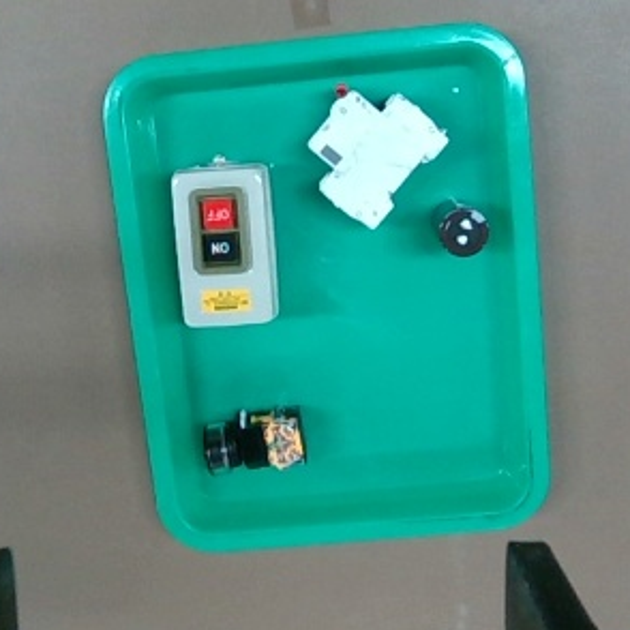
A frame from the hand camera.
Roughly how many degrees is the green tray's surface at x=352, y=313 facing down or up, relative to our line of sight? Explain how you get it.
Normal (right, down, forward): [-0.05, 0.24, -0.97]
Result: 14° down
